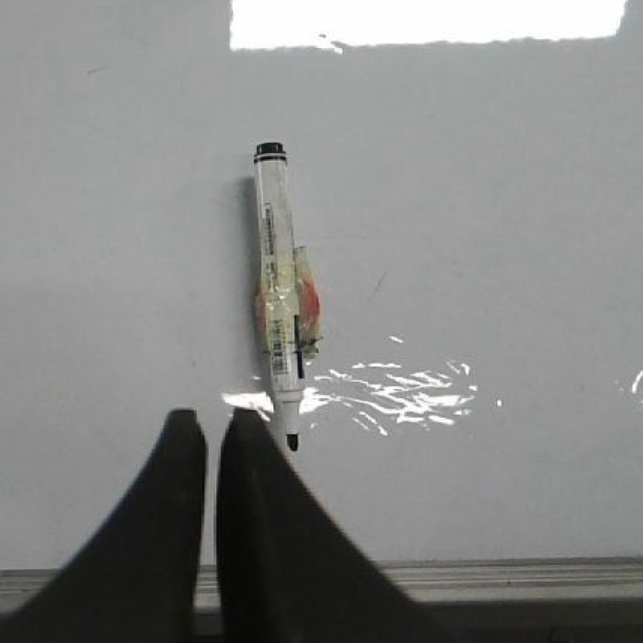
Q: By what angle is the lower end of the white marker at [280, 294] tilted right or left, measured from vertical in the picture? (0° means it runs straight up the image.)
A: 4 deg right
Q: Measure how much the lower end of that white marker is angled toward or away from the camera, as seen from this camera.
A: 4 deg toward the camera
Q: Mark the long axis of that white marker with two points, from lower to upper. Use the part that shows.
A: [292, 450] and [269, 142]
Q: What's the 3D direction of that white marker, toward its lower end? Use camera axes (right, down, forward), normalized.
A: x=0.07, y=1.00, z=-0.03
